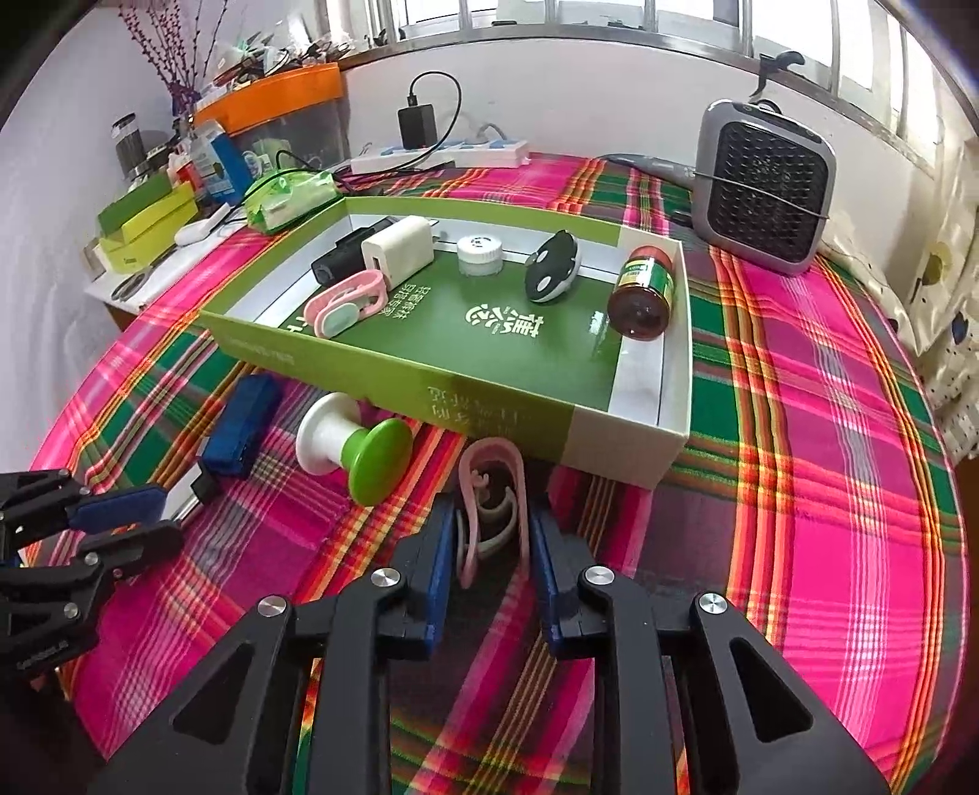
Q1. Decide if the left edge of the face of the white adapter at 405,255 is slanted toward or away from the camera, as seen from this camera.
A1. toward

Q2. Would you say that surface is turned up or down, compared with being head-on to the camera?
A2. down

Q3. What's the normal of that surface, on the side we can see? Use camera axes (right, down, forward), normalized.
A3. x=0.81, y=0.43, z=-0.41

